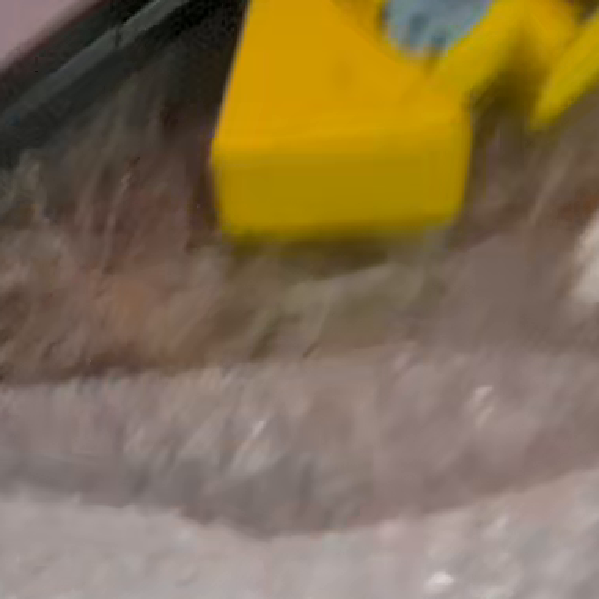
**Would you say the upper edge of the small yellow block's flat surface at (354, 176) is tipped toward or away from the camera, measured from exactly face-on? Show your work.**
Normal (right, down, forward): x=-0.07, y=0.81, z=-0.59
Result: Toward the camera

